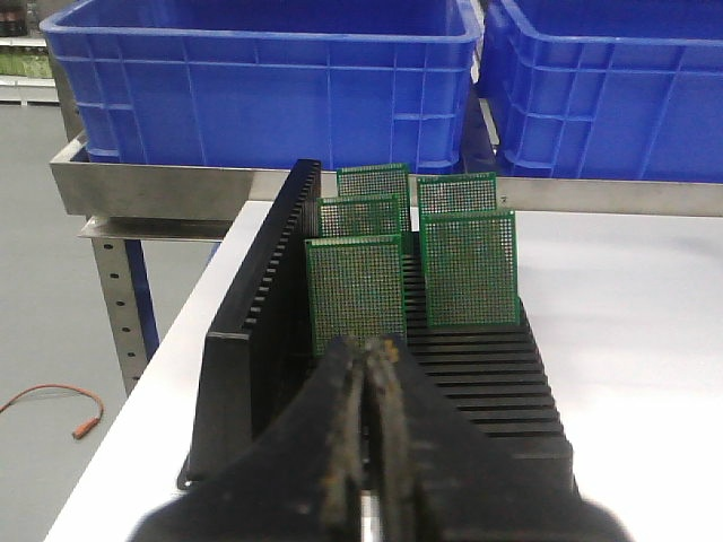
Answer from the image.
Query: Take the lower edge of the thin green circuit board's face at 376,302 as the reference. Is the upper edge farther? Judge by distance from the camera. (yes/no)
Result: No.
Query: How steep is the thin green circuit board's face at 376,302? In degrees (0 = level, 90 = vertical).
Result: 74 degrees.
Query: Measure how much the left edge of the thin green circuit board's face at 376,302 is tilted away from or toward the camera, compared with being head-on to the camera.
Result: 1 degree away from the camera.
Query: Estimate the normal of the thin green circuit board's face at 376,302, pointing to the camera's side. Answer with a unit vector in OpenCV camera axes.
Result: (-0.04, 0.28, -0.96)
